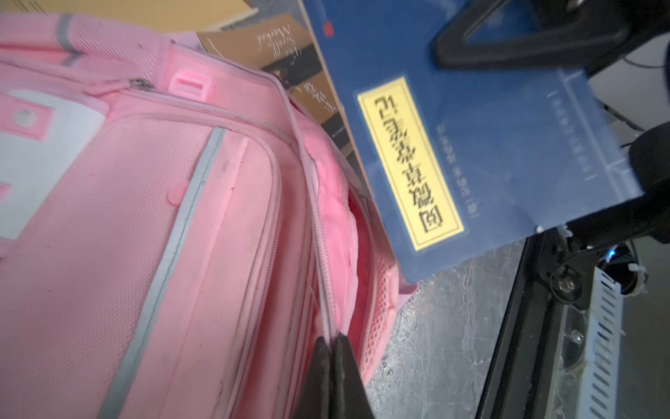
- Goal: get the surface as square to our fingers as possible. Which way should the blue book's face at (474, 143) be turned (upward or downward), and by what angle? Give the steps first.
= Normal (right, down, forward): (-0.10, -0.05, -0.99)
Fingers: (-0.02, -0.44, 0.90)
Result: turn it downward by 29 degrees
